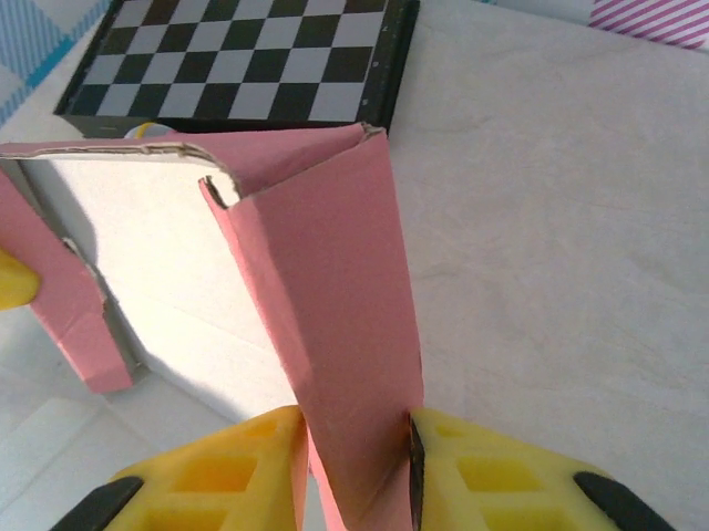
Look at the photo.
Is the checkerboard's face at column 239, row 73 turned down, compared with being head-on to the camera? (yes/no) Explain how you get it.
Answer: Normal (right, down, forward): x=-0.24, y=-0.35, z=-0.90
Result: No
